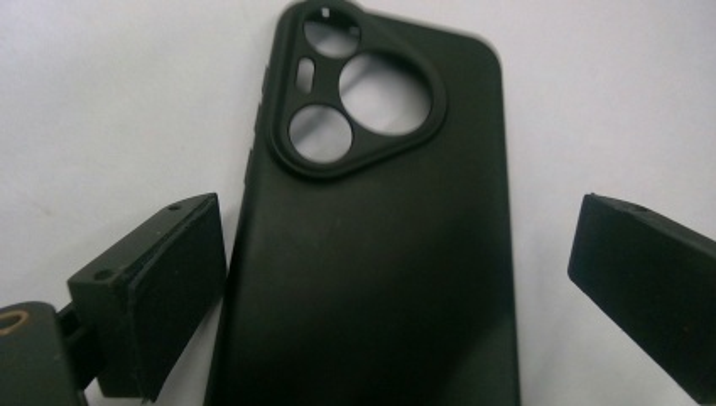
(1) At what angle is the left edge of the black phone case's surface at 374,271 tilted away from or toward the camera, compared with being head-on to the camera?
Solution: 12° toward the camera
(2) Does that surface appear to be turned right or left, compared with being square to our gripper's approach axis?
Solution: Right
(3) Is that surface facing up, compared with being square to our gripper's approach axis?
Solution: Yes
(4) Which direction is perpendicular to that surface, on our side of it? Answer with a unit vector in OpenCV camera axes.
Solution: [0.17, -0.26, -0.95]
